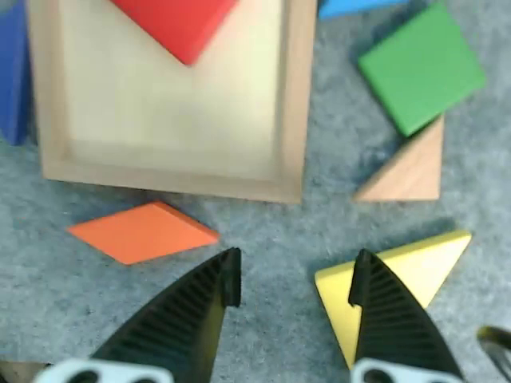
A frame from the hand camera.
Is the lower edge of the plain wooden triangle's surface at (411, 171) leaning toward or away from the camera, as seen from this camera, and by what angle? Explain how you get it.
Normal (right, down, forward): [-0.15, 0.25, -0.96]
Result: away by 12 deg
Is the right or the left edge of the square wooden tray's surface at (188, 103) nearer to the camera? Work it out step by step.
Normal (right, down, forward): [-0.20, 0.25, -0.95]
Result: right
